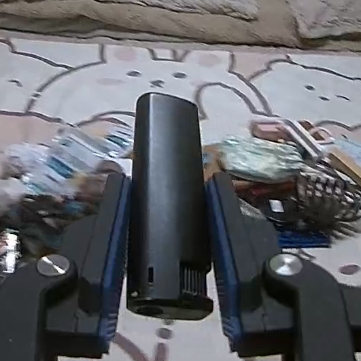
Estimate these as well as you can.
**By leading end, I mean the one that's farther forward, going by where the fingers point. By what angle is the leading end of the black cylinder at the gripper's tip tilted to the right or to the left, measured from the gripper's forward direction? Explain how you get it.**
Ends: upper [169, 93]; lower [165, 319]
Axis, lower to upper (right, down, forward): (-0.01, -0.81, 0.58)
Fingers: (-0.04, -0.48, 0.87)
Result: 1° to the right

